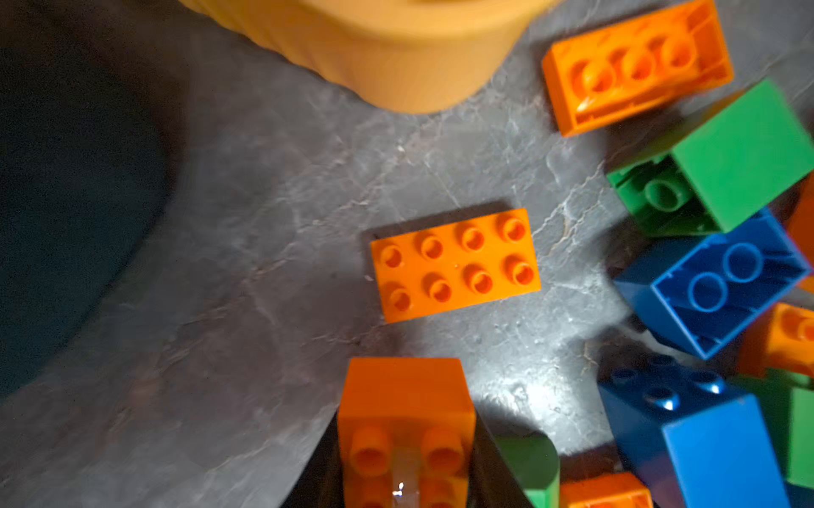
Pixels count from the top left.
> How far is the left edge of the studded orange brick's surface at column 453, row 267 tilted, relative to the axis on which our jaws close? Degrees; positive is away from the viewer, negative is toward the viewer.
1
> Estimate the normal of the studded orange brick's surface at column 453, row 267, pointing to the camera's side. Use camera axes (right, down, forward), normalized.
x=0.00, y=0.01, z=-1.00
